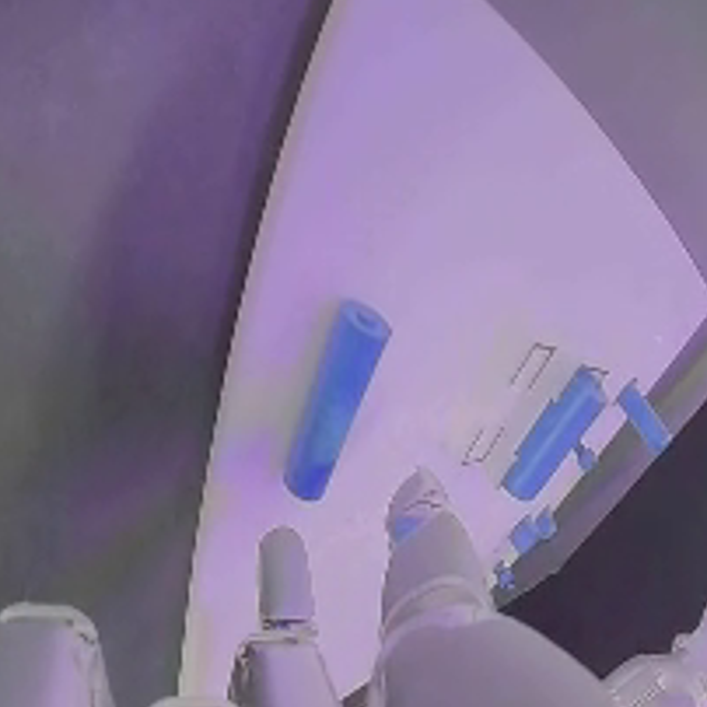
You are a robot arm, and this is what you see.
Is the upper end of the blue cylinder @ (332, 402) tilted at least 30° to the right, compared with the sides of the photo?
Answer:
No.
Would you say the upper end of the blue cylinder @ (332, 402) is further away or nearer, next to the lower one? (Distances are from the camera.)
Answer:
Nearer.
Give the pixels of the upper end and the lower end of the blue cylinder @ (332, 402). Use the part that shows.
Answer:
(369, 307) and (298, 496)
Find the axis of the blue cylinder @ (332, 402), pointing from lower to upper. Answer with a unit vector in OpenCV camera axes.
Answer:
[0.39, -0.81, -0.43]
